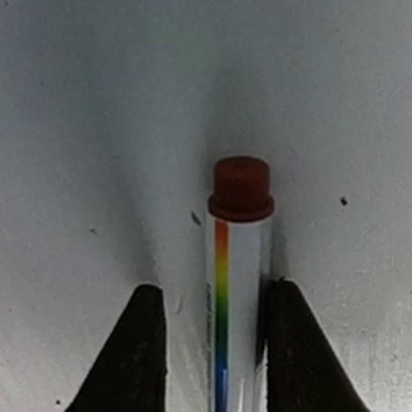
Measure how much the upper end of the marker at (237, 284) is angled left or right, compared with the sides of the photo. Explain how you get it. Ends: upper (237, 156); lower (235, 411)
Result: 0°
